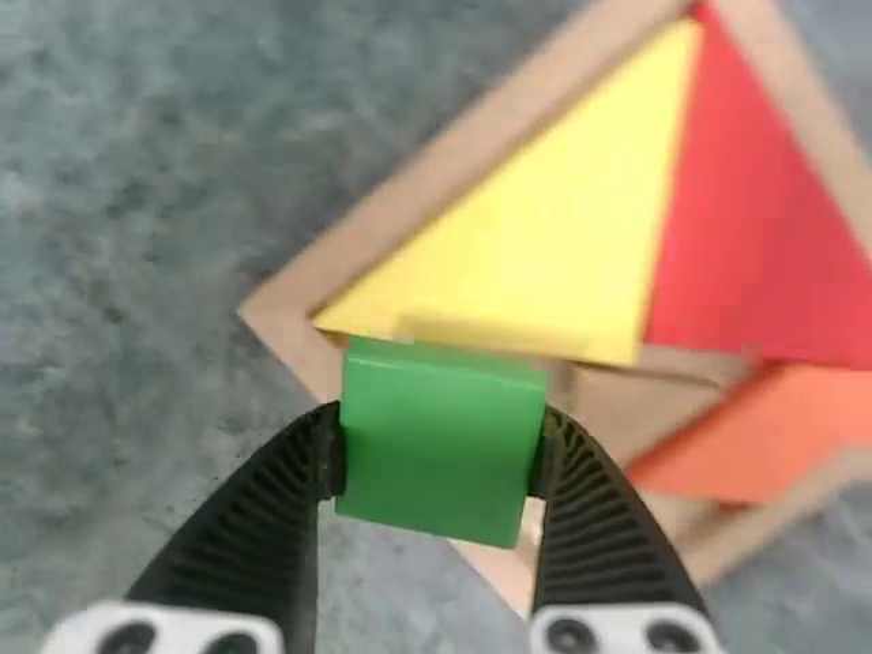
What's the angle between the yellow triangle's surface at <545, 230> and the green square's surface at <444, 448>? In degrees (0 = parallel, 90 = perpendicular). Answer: 7 degrees
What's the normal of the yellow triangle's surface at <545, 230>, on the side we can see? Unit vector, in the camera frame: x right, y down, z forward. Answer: (0.00, 0.23, -0.97)
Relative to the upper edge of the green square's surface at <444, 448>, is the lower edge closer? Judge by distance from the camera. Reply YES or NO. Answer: NO
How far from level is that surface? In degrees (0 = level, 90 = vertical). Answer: 8 degrees
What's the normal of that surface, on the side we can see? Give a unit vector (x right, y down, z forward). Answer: (-0.10, 0.28, -0.95)
